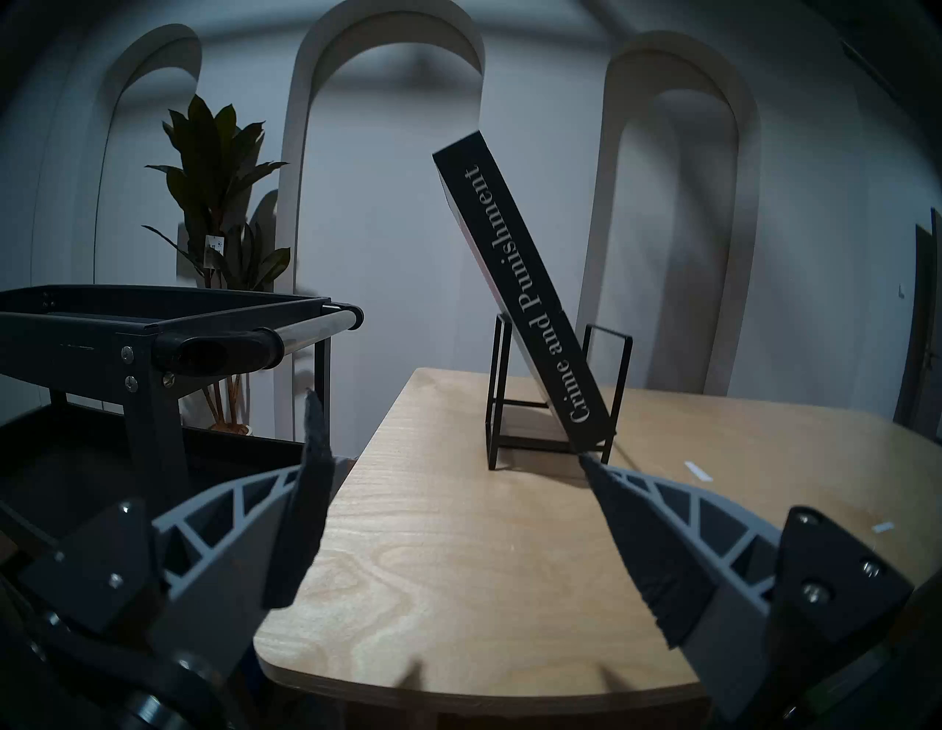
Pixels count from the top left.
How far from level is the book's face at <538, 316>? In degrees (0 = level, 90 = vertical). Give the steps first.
Normal (right, down, forward): [0.01, 0.23, -0.97]
Up: [0.10, -0.97, -0.22]
Result: 89°
